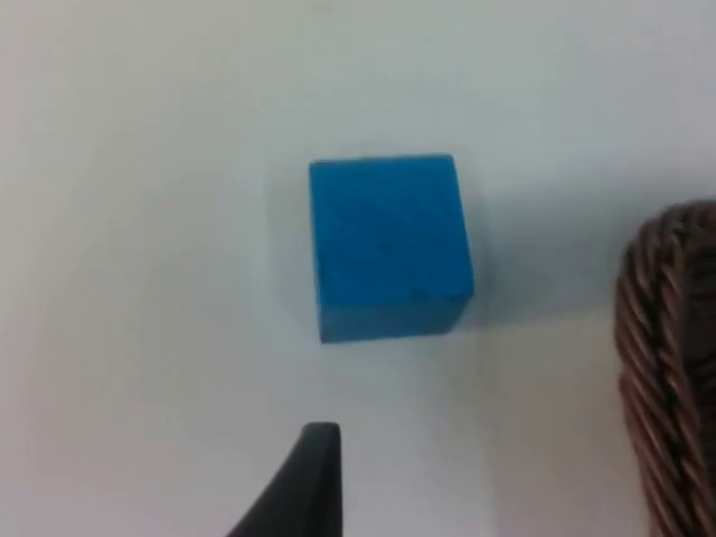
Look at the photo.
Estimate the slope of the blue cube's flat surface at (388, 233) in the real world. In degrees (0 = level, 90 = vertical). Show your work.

Normal (right, down, forward): (0.04, -0.37, -0.93)
Up: (0.05, -0.38, -0.93)
Result: 1°

